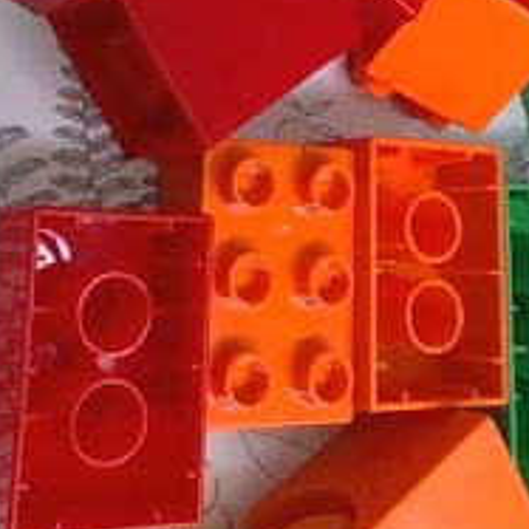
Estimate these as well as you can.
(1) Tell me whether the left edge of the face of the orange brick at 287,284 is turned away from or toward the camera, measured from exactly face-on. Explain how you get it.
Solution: Normal (right, down, forward): (0.50, 0.03, -0.87)
Result: Toward.
